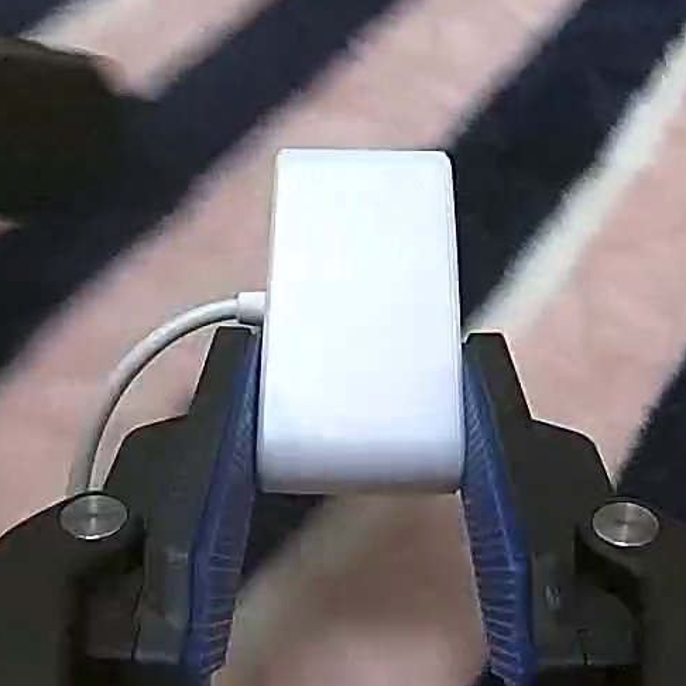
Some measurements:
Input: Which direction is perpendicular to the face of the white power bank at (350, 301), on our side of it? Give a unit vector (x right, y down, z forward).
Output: x=0.01, y=-0.40, z=-0.92
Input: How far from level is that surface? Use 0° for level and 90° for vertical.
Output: 3°
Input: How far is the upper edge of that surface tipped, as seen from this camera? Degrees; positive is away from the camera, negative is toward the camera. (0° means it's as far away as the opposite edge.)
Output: 26
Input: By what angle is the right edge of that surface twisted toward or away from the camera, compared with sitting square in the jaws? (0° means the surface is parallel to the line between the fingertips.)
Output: 0°
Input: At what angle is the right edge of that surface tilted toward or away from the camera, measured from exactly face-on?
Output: Away by 1°
